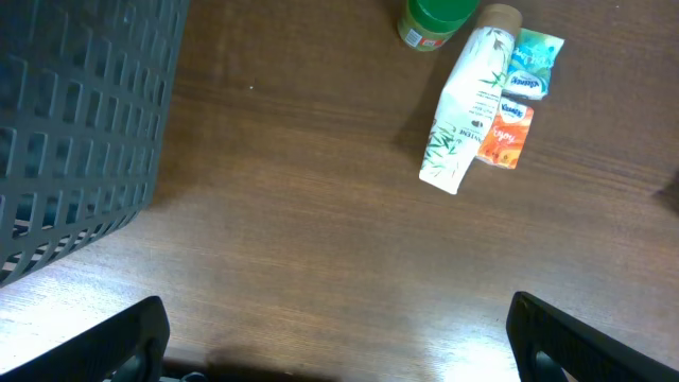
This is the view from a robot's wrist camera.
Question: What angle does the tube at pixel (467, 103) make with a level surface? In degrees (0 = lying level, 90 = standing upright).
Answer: 4 deg

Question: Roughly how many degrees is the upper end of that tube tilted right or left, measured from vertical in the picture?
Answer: 22 deg right

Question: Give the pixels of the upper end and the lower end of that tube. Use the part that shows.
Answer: (507, 5) and (433, 186)

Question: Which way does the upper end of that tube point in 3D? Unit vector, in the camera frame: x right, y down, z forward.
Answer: x=0.35, y=-0.93, z=-0.11

